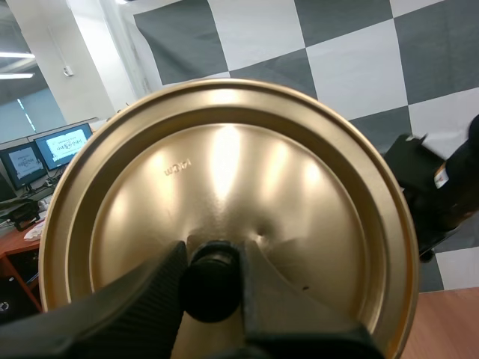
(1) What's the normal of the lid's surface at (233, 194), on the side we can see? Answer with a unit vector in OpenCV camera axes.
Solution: x=-0.10, y=-0.04, z=-0.99
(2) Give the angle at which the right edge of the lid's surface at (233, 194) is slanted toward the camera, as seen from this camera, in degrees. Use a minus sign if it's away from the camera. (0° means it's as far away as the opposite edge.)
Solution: 7
